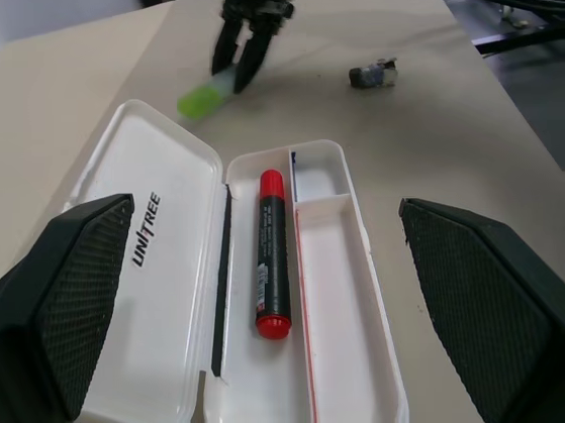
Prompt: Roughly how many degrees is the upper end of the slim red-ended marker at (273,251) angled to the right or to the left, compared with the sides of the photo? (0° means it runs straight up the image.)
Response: 1 deg to the left.

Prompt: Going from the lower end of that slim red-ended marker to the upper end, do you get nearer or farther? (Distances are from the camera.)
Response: Farther.

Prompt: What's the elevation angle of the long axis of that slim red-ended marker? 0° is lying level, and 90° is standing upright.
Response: 1 deg.

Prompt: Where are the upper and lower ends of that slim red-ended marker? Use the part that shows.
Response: (272,170) and (274,338)

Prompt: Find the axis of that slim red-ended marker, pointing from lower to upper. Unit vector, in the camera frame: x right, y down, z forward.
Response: (-0.02, -0.70, 0.71)

